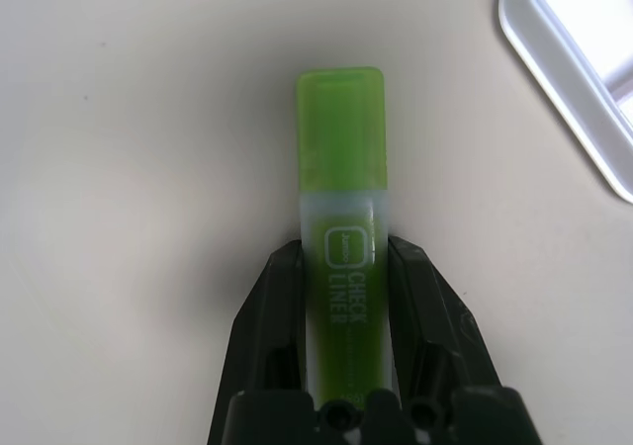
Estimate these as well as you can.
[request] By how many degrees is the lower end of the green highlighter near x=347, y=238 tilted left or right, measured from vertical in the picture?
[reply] Right by 2°.
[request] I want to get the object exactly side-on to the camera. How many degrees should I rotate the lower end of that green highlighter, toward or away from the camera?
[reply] Turn it toward the camera by 4°.
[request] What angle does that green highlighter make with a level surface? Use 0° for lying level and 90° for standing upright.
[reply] 5°.
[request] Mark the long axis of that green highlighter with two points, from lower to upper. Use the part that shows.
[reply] x=351, y=407 and x=342, y=69
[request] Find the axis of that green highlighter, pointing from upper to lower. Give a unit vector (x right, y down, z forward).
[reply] [0.03, 1.00, 0.01]
